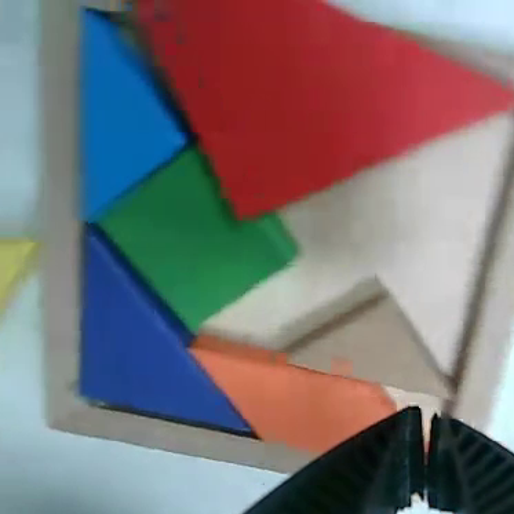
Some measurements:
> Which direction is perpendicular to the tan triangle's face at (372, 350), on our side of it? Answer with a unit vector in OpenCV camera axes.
x=-0.22, y=0.23, z=-0.95
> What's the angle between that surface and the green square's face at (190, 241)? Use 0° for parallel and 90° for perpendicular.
8 degrees
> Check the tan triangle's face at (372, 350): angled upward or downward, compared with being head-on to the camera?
Down
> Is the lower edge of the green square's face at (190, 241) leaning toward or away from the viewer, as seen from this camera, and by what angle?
Away by 19 degrees
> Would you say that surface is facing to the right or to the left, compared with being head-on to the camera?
Left
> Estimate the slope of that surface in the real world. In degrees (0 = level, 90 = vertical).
1 degree
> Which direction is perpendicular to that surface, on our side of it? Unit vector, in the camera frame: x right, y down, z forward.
x=-0.32, y=0.31, z=-0.89
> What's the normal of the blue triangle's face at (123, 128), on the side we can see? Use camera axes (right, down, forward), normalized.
x=-0.31, y=0.30, z=-0.90
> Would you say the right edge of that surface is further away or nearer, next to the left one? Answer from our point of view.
Nearer
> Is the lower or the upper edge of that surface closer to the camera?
Upper
